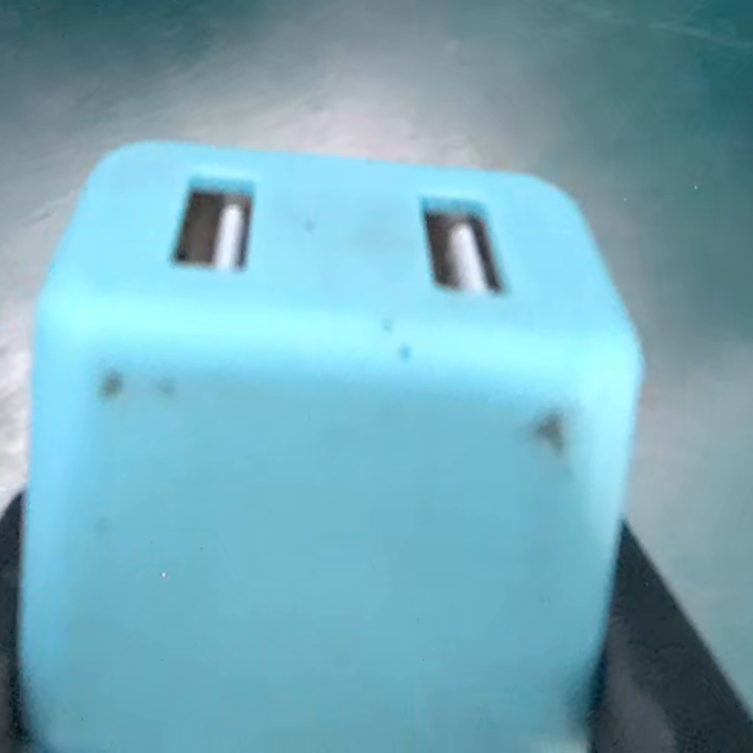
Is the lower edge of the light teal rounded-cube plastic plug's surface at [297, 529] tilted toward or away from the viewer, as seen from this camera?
away from the viewer
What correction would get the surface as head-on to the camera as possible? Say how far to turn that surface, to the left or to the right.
turn it to the left by 3 degrees
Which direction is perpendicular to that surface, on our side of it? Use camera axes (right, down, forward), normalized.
x=0.11, y=0.44, z=-0.89
